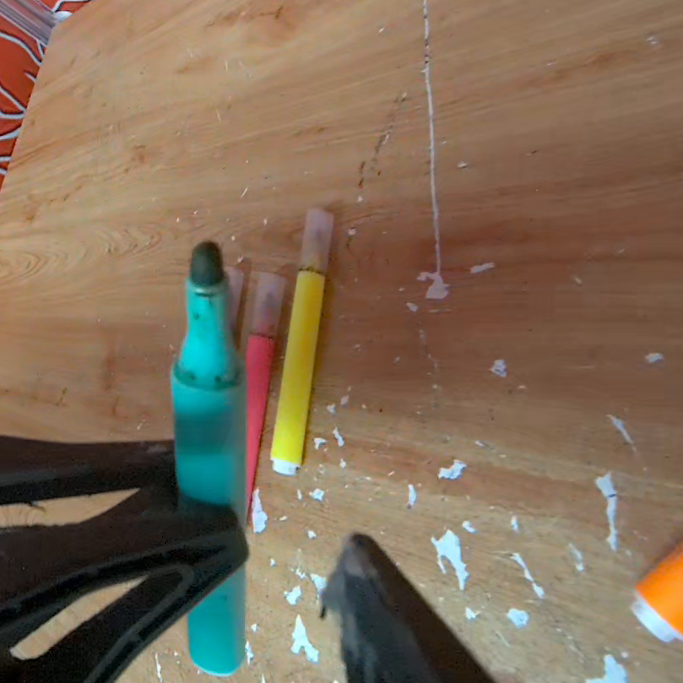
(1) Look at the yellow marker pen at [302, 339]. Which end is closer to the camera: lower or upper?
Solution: the lower end
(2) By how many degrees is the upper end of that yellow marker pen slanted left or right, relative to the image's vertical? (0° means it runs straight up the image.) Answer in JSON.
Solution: {"direction": "right", "degrees": 8}
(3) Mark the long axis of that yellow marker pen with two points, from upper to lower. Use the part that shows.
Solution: [320, 209] and [284, 474]
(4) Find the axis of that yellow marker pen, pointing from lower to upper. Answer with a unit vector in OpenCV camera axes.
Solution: x=0.14, y=-0.97, z=0.21
